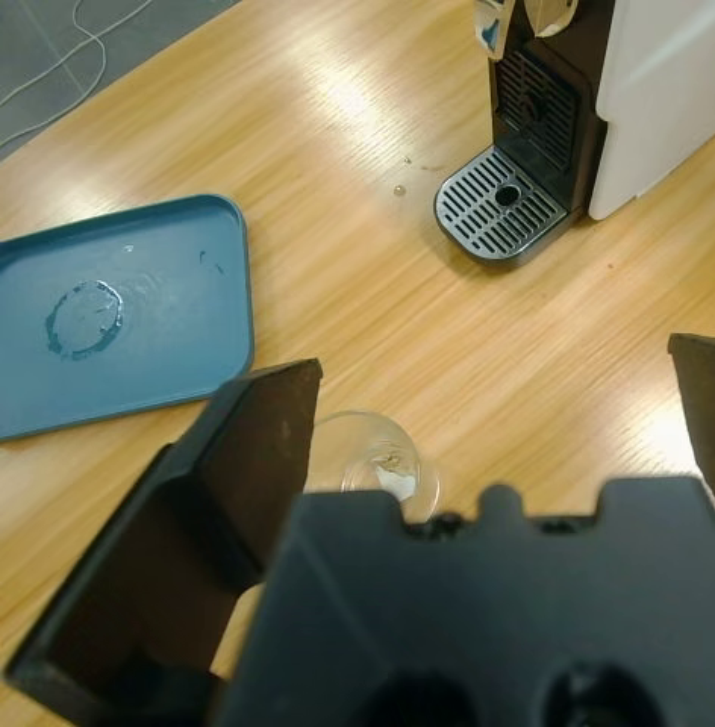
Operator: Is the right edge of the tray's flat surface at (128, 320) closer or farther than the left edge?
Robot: closer
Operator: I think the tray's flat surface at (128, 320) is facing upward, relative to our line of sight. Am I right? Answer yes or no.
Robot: yes
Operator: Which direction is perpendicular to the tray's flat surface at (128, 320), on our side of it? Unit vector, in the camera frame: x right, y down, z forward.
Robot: [-0.31, -0.32, -0.90]
